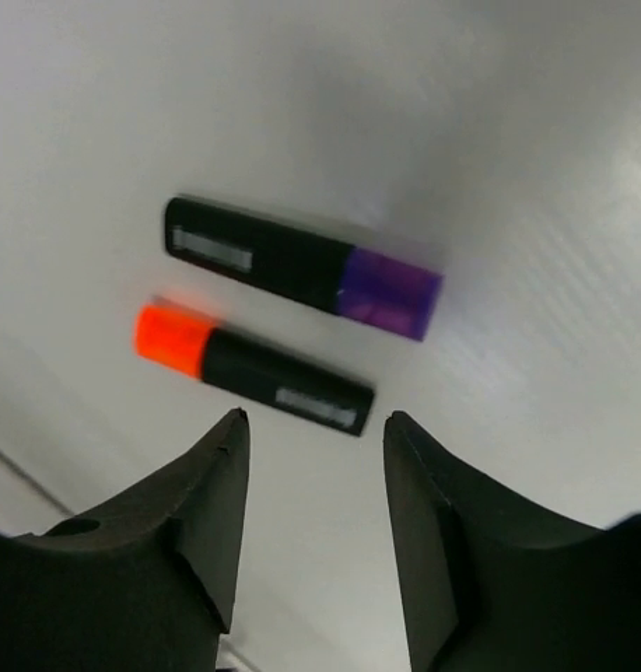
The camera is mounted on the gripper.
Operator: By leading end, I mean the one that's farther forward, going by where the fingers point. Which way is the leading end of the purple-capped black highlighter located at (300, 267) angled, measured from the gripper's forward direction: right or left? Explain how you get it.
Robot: Ends: left (162, 222); right (432, 310)
Axis, right to left (right, down, forward): [-0.91, -0.32, 0.25]
Fingers: [0.00, -0.75, 0.67]
Result: Left
